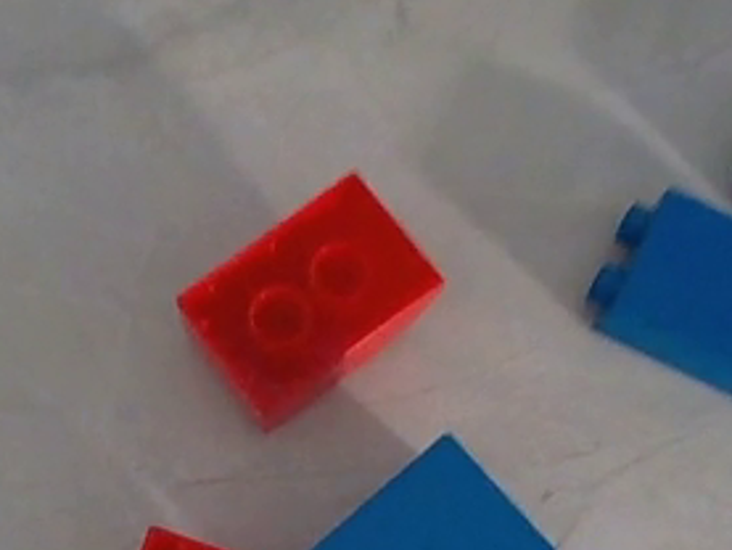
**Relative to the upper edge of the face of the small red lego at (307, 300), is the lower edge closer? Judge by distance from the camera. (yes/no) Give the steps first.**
Normal (right, down, forward): [0.07, -0.39, -0.92]
Result: yes

